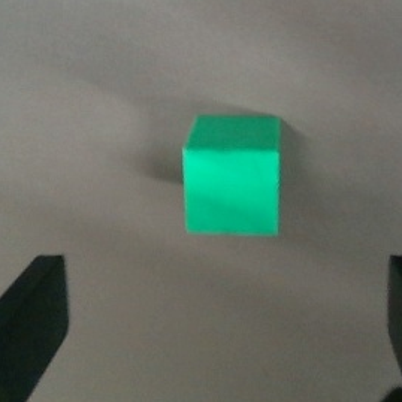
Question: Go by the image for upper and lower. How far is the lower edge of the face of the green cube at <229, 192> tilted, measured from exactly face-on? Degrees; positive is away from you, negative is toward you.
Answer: 25

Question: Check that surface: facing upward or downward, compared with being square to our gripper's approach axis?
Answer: Down.

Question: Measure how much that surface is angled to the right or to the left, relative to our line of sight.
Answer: 7 deg left.

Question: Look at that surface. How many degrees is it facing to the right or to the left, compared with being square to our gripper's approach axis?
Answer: 3 deg left.

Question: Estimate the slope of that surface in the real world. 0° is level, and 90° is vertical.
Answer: 4 deg.

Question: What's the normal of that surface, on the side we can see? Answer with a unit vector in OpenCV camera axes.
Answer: x=-0.16, y=0.43, z=-0.89

